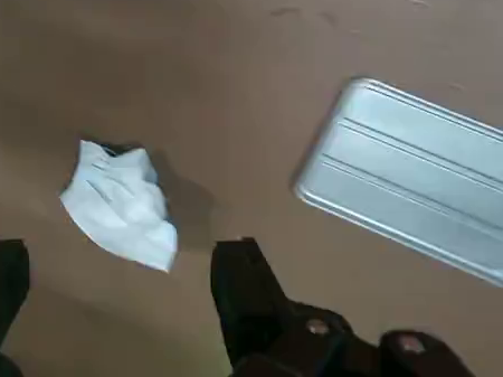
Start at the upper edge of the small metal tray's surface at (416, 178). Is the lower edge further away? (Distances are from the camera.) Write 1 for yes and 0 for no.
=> 1
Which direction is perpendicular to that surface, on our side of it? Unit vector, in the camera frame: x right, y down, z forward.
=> x=-0.09, y=0.48, z=-0.87
